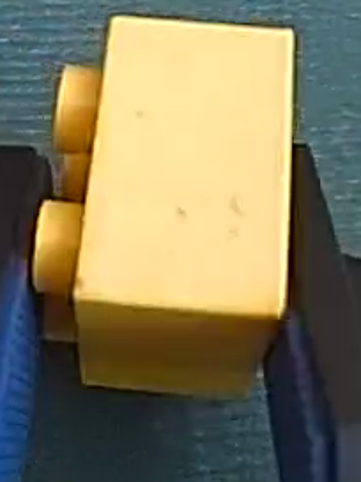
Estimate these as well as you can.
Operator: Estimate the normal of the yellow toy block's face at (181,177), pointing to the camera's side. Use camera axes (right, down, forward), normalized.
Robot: [0.07, -0.38, -0.92]
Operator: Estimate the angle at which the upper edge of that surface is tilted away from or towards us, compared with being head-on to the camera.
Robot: 26° away.
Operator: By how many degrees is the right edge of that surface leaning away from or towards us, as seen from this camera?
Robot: 5° away.
